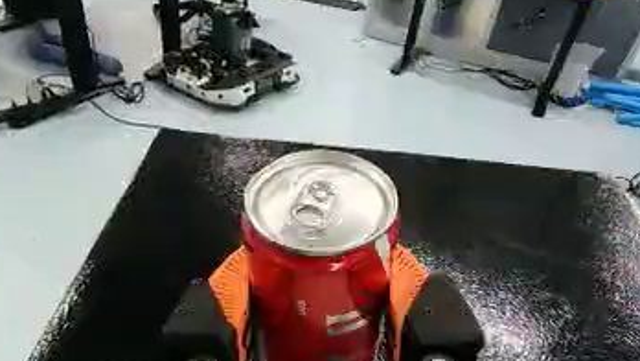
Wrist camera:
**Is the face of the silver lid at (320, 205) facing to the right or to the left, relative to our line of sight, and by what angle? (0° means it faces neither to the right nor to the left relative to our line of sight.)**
right by 3 degrees

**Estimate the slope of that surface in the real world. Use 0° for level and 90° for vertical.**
9 degrees

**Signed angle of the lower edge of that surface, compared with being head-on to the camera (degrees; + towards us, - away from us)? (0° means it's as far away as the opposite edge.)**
44

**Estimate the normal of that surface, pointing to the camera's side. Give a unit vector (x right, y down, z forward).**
x=0.04, y=-0.73, z=-0.68

